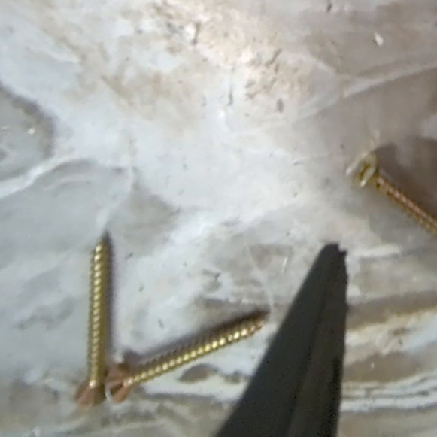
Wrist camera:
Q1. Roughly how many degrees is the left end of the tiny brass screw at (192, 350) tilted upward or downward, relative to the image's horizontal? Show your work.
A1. Ends: left (107, 390); right (267, 315)
Result: Down by 25 degrees.

